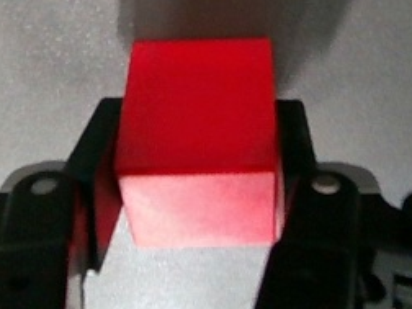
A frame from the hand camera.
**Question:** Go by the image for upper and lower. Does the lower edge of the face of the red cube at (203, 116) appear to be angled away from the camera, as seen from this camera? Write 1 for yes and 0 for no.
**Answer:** 0

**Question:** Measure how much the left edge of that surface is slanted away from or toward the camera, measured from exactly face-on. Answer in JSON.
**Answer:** {"direction": "away", "degrees": 5}

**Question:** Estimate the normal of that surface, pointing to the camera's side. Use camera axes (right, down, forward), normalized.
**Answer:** [-0.07, -0.51, -0.86]

